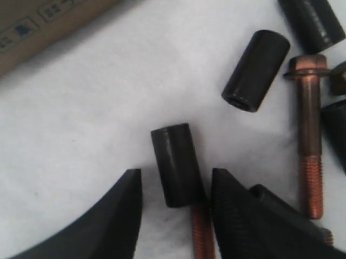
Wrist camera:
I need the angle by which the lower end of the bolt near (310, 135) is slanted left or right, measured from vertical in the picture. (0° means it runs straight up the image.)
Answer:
3 deg right
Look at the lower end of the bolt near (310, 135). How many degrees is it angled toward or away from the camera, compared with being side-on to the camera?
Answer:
5 deg away from the camera
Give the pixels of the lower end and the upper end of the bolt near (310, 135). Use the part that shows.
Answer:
(314, 219) and (306, 55)
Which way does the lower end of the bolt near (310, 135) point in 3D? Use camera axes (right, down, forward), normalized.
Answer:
x=0.05, y=1.00, z=0.05
